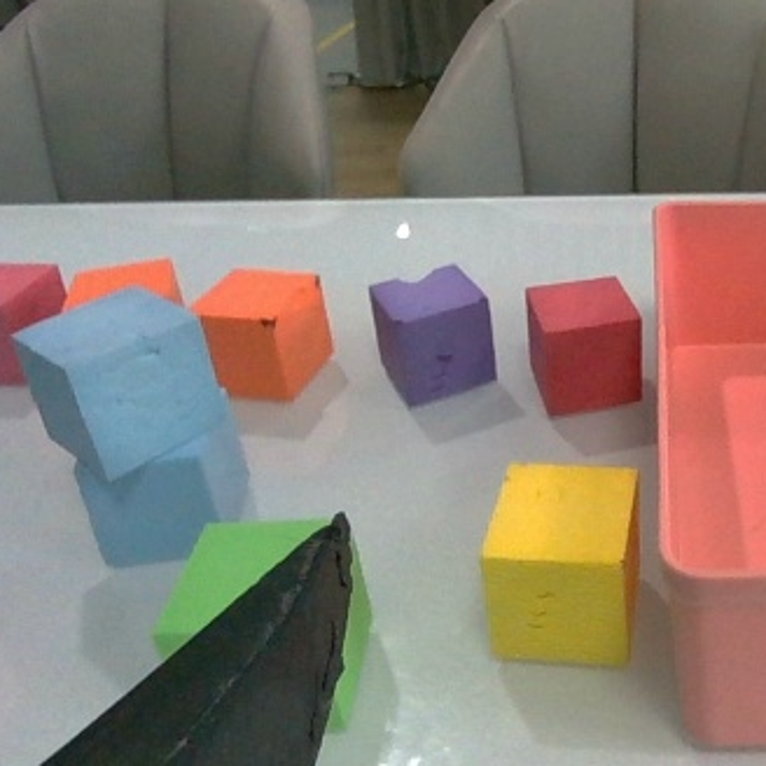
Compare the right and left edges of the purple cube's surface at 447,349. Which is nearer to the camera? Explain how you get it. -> Normal (right, down, forward): (0.33, 0.50, -0.80)
Result: the left edge
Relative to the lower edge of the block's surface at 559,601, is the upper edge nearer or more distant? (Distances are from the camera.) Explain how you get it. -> Normal (right, down, forward): (-0.33, 0.55, -0.77)
Result: nearer
